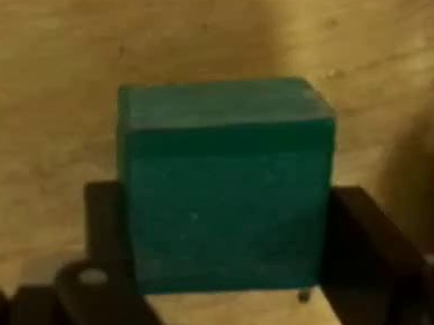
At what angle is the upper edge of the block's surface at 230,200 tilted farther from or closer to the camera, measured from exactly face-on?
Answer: 23 deg closer
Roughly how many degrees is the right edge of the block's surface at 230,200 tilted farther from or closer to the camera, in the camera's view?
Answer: 12 deg farther
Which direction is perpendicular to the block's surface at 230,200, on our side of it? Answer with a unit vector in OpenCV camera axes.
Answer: x=0.18, y=0.34, z=-0.92
